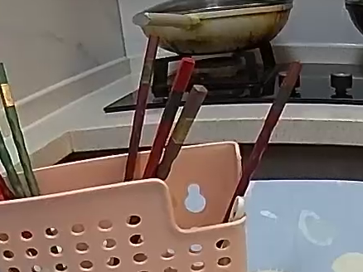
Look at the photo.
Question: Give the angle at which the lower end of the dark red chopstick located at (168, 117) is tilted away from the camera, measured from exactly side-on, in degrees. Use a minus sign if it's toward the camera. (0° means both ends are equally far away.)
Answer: 18

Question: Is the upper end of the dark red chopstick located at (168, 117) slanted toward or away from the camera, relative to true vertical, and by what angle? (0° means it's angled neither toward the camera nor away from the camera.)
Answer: 7° toward the camera

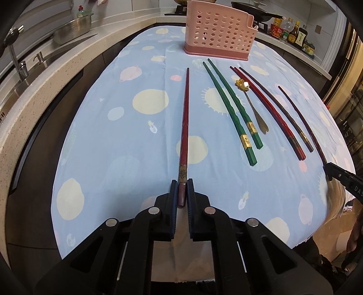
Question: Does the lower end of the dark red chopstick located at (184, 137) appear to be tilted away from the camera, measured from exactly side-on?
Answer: no

